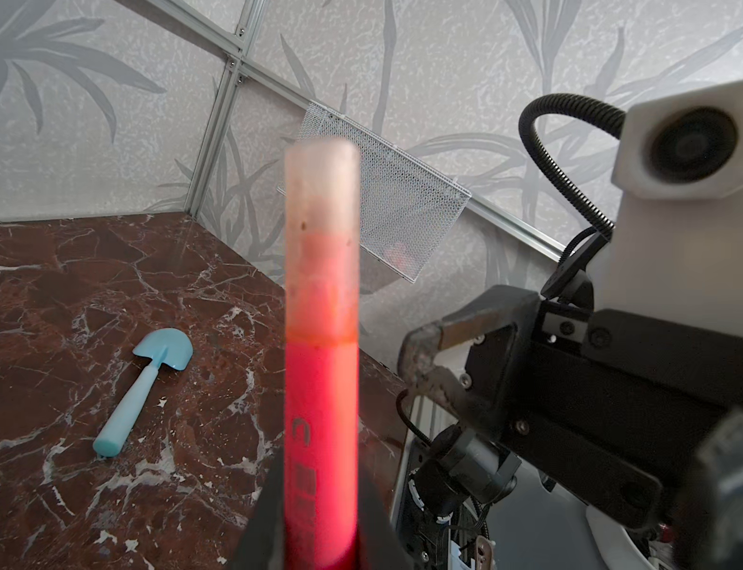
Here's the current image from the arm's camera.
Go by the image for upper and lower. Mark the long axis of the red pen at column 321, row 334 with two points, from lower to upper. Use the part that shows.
column 319, row 569 and column 323, row 138
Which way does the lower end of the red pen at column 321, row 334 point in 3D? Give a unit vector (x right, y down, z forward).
[-0.02, 1.00, 0.04]
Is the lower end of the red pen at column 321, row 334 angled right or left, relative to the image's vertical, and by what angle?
Left by 1 deg
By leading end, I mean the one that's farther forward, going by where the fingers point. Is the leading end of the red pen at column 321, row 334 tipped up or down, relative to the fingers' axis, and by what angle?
Up by 66 deg
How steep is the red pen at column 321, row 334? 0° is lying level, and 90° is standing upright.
55 deg
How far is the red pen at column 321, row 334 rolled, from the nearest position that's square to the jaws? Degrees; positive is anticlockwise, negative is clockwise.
-1
